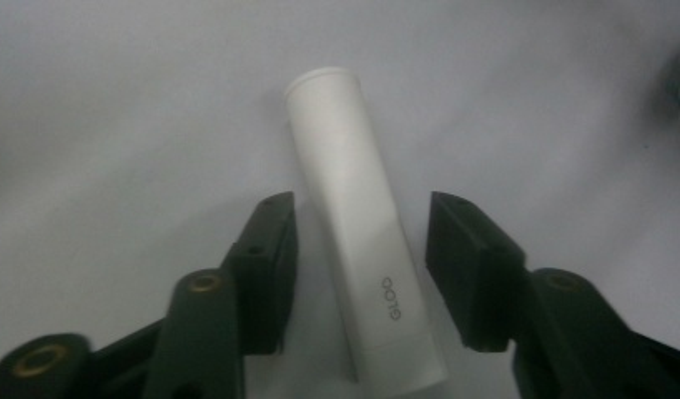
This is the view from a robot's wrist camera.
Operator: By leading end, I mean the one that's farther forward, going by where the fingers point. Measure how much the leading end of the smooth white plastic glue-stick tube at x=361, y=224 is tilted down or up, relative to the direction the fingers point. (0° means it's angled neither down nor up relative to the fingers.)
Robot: 58 degrees up
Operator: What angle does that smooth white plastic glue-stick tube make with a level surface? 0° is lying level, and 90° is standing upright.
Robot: 1 degree
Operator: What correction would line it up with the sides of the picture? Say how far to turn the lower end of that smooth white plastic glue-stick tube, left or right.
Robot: Turn it 15 degrees left
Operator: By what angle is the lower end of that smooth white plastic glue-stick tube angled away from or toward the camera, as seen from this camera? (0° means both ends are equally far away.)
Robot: 11 degrees toward
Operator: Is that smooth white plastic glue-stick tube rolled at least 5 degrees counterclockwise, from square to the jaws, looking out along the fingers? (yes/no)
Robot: Yes
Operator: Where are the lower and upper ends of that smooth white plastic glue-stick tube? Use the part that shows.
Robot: x=407, y=392 and x=319, y=69
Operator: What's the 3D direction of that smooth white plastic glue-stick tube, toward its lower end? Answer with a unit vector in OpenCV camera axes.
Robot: x=0.24, y=0.94, z=-0.24
